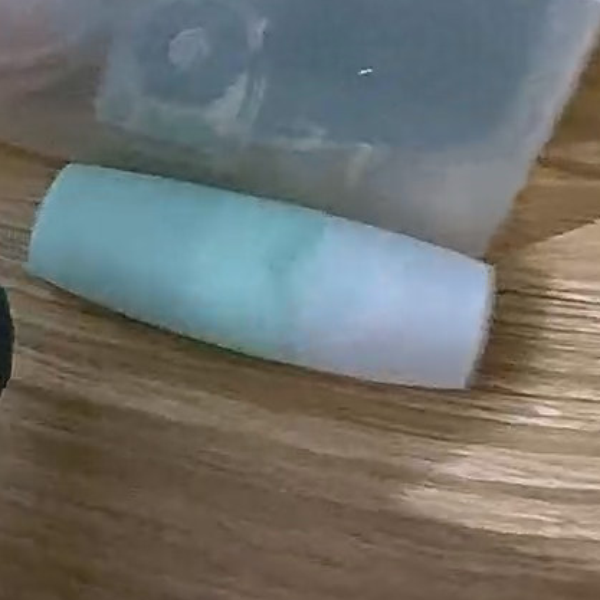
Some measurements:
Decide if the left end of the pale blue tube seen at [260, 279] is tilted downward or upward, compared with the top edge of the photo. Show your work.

Ends: left [36, 212]; right [487, 335]
Result: Up.

